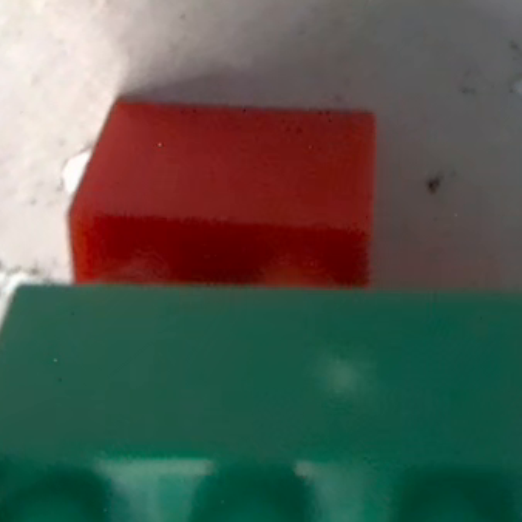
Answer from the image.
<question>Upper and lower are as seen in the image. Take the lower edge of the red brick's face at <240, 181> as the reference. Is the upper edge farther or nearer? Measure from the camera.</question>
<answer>farther</answer>
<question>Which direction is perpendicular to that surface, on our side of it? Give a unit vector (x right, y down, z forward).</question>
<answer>x=0.03, y=-0.79, z=-0.61</answer>
